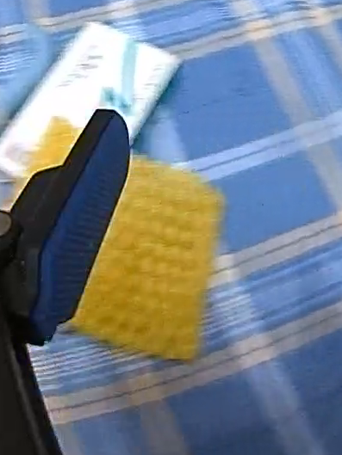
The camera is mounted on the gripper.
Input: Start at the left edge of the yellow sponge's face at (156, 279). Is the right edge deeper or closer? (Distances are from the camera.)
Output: Deeper
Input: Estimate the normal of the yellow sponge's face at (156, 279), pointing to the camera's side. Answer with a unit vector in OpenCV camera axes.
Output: [0.33, -0.15, -0.93]
